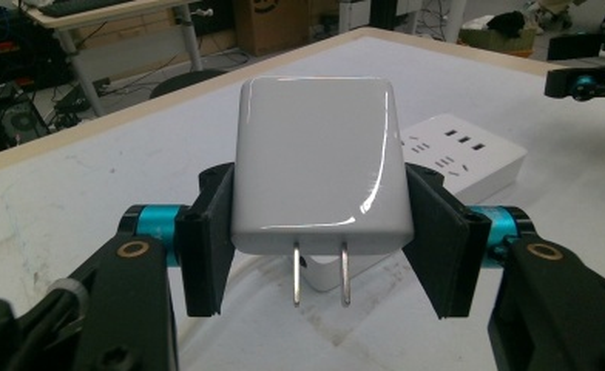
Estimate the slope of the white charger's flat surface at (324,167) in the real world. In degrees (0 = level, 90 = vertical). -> 26°.
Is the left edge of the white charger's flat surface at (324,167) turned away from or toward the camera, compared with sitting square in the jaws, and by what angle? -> Away by 1°.
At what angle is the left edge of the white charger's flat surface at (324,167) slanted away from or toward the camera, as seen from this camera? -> Toward by 5°.
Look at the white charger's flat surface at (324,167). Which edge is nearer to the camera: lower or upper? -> Lower.
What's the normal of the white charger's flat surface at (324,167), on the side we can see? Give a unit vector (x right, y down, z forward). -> (0.03, -0.42, -0.91)
